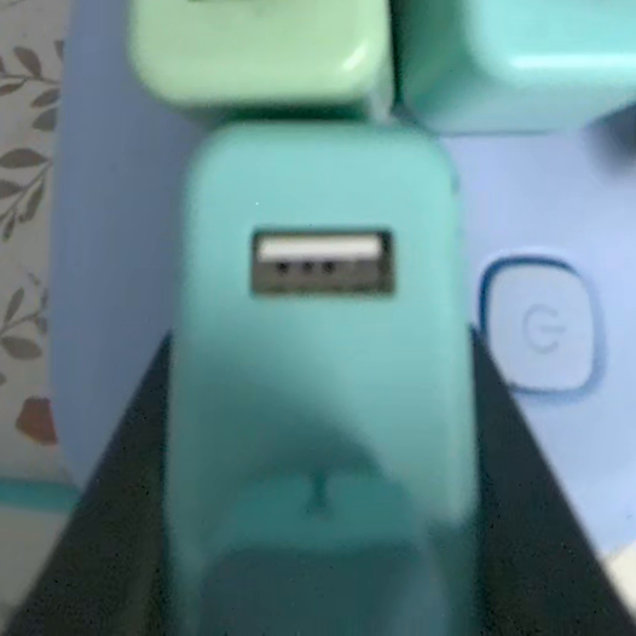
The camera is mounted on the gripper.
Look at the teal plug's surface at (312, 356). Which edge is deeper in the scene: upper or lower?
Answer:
Lower.
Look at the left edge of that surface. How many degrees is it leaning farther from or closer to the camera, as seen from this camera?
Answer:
3 degrees closer.
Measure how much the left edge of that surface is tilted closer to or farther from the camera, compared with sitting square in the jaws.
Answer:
2 degrees closer.
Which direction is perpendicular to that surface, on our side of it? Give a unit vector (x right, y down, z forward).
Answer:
[0.05, 0.12, -0.99]
